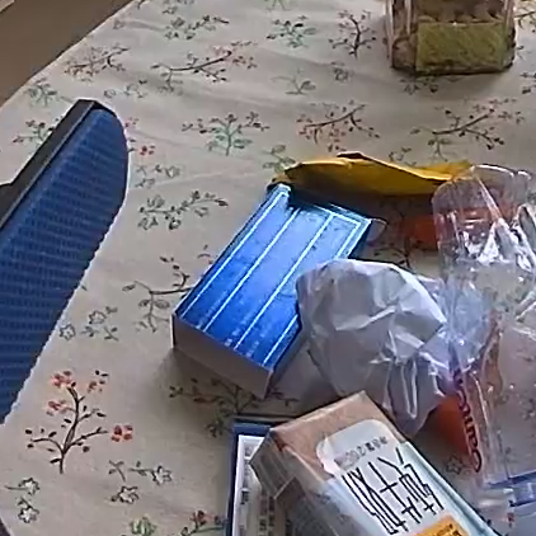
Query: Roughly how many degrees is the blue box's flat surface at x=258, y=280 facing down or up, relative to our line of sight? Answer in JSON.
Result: {"direction": "up", "degrees": 41}
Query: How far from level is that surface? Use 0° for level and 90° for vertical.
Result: 1 degree.
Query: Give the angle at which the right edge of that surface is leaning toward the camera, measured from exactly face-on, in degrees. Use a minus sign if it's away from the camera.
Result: 7
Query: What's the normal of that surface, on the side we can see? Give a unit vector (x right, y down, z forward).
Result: x=-0.08, y=-0.66, z=-0.75
